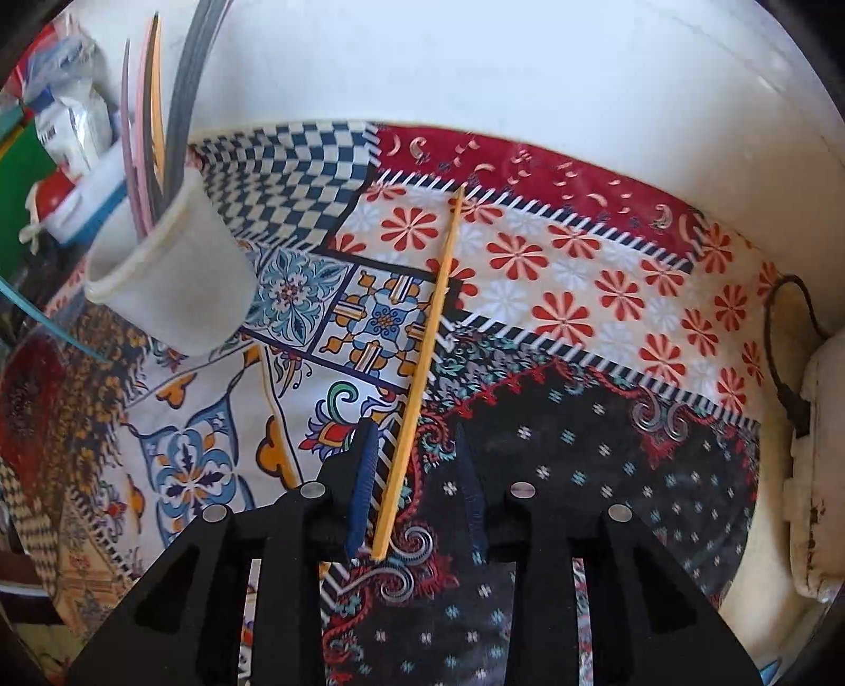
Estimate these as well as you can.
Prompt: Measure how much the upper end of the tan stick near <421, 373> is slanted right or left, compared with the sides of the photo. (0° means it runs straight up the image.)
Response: right by 13°

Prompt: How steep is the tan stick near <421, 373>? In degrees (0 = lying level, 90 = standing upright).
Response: 1°

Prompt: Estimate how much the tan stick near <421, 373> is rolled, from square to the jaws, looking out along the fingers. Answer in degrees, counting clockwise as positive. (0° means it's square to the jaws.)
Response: 16

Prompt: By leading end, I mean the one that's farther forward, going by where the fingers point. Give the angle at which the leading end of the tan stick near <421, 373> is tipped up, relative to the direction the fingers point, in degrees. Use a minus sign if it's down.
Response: 54

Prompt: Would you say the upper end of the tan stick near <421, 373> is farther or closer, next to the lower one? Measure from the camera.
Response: farther

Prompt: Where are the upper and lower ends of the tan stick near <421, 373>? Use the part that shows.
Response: <462, 184> and <376, 560>

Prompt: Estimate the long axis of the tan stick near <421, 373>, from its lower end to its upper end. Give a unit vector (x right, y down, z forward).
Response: x=0.21, y=-0.90, z=0.38

